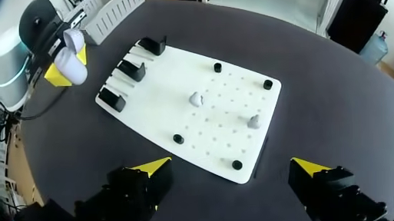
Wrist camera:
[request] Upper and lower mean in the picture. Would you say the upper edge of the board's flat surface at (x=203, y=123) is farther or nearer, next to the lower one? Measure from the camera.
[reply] farther
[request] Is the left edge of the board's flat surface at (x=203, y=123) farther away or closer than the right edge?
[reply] farther away
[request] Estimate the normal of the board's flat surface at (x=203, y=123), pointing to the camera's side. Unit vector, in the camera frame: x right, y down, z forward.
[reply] x=-0.18, y=-0.39, z=-0.90
